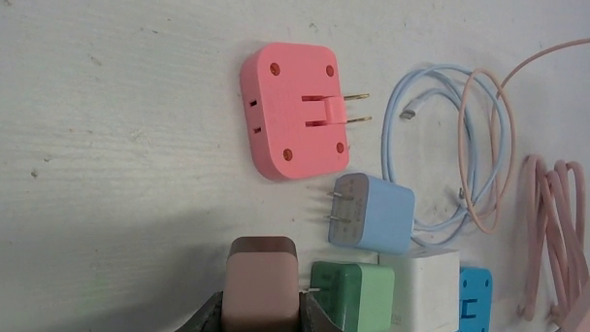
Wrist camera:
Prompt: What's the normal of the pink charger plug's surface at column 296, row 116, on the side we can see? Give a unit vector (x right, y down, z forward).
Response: (0.61, -0.10, -0.78)

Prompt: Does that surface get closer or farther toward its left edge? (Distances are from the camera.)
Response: Closer

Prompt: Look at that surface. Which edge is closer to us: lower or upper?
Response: Lower

